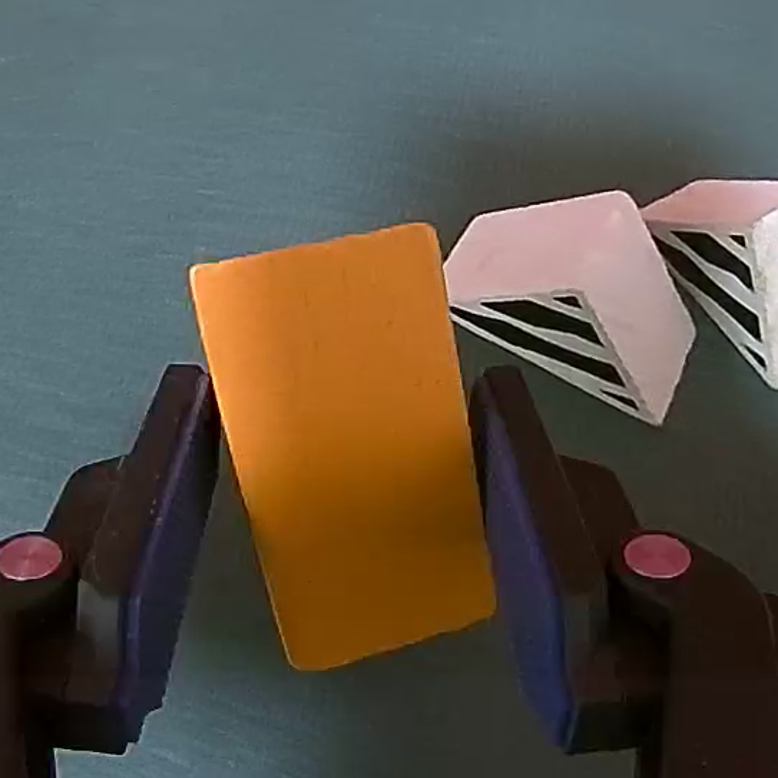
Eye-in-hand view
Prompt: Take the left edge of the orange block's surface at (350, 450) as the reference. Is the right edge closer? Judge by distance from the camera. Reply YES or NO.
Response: NO

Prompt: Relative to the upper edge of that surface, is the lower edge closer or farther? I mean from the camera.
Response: Farther

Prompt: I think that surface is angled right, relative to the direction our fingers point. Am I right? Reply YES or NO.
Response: YES

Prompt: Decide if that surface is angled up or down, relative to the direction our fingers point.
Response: Up

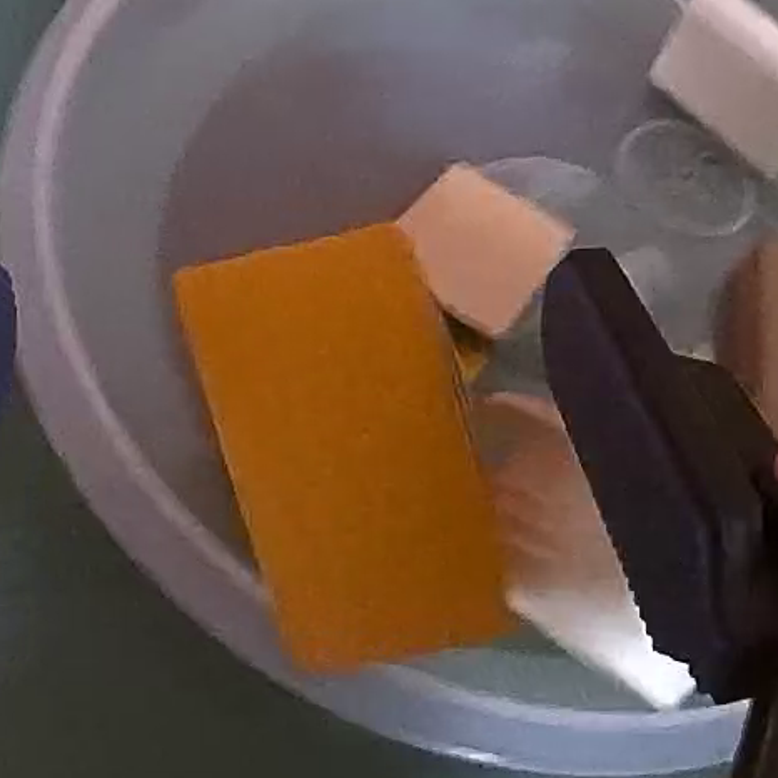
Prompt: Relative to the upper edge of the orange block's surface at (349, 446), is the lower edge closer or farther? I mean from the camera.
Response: Closer

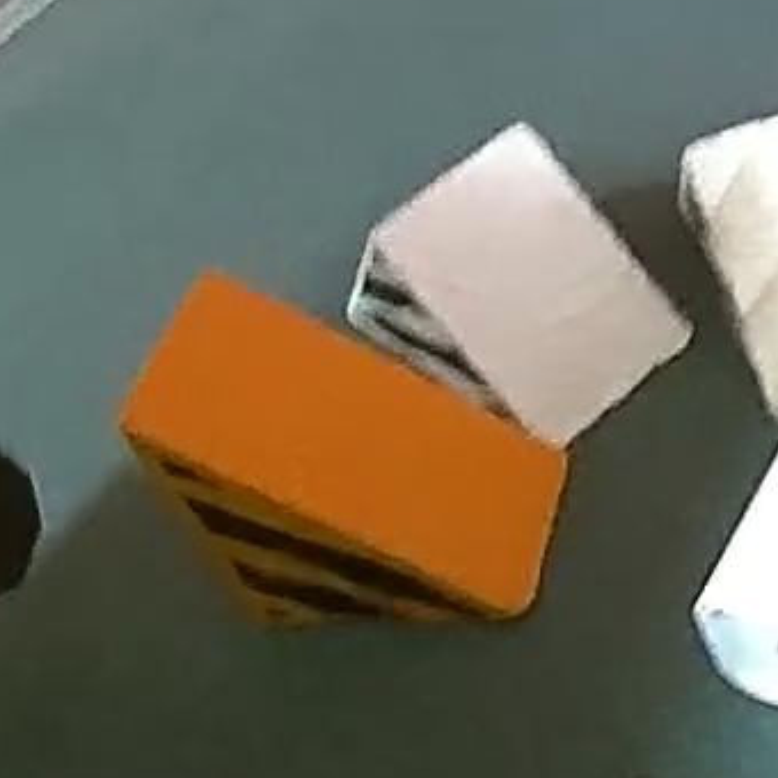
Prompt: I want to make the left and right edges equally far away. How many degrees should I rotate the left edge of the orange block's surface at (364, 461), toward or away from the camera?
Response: Turn it 21 degrees away from the camera

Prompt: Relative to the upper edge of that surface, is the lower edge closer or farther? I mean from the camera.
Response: Closer

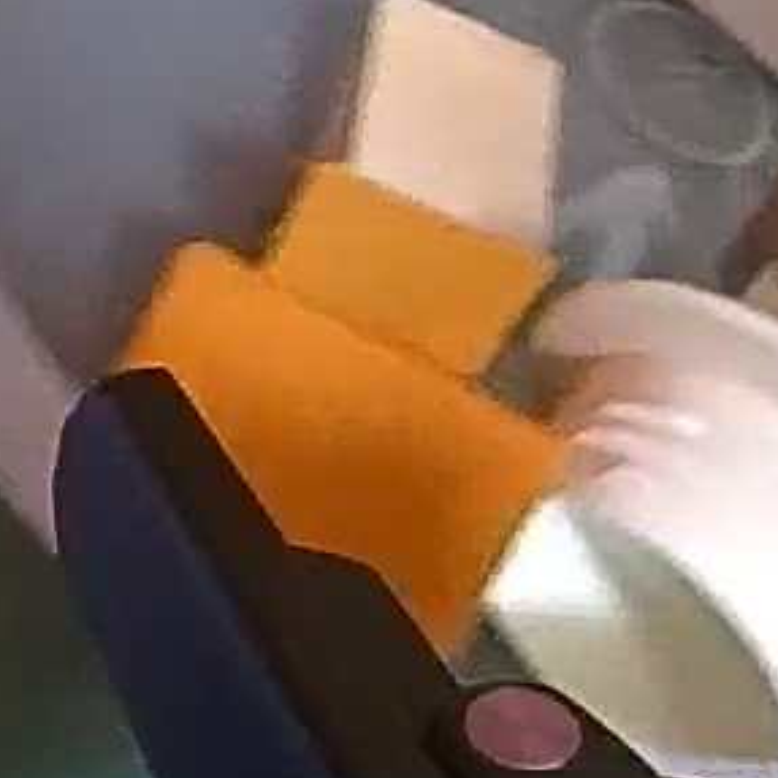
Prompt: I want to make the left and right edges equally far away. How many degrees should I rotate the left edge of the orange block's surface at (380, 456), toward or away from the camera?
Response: Turn it 23 degrees toward the camera

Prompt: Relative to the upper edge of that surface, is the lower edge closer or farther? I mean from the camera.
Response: Closer

